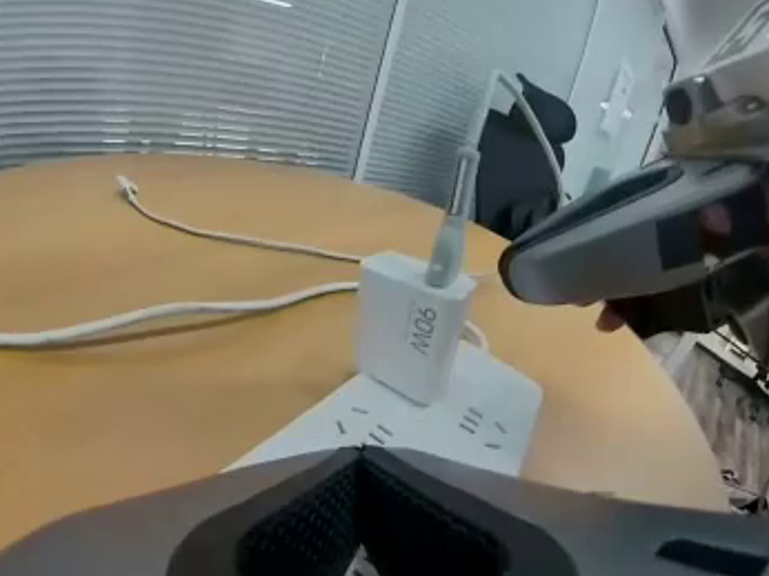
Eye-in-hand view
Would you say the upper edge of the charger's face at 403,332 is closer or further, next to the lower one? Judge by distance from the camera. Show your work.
Normal (right, down, forward): [-0.52, 0.29, -0.80]
Result: Closer

